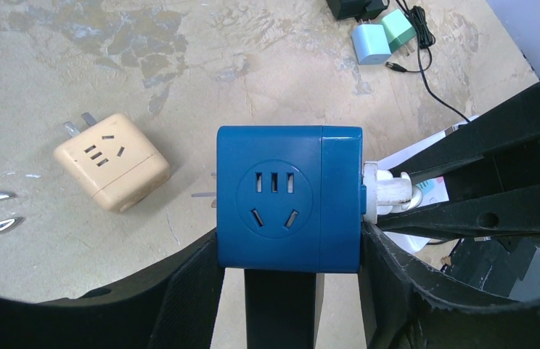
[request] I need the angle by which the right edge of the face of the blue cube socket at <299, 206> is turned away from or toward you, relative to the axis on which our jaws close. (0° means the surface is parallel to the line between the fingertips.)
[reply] 6° toward
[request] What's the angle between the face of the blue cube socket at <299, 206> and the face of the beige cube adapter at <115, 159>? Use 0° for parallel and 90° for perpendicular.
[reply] 31°
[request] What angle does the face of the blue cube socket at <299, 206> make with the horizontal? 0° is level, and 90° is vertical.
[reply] 32°
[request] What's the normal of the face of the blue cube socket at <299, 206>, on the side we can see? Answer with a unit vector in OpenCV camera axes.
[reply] x=-0.23, y=0.02, z=-0.97
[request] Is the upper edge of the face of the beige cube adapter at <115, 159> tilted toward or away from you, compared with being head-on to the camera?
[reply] Away
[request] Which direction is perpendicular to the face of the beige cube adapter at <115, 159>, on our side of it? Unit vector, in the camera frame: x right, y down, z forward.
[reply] x=0.28, y=-0.17, z=-0.94
